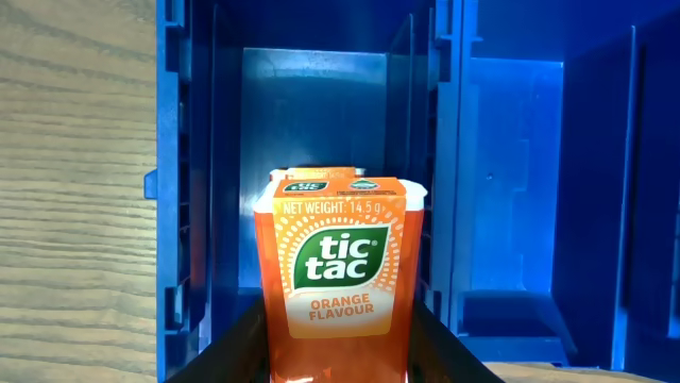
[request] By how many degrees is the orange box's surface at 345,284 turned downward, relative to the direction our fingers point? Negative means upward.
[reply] -16
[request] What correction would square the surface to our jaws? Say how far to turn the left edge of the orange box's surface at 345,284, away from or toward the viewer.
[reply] Turn it 7 degrees away from the viewer.
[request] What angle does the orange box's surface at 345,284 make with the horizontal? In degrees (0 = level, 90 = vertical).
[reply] 8 degrees.
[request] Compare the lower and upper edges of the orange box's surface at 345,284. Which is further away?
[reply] The lower edge.
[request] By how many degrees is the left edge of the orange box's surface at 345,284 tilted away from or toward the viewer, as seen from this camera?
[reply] 5 degrees toward the viewer.
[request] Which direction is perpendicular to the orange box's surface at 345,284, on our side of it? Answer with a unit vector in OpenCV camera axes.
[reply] [0.07, 0.19, -0.98]
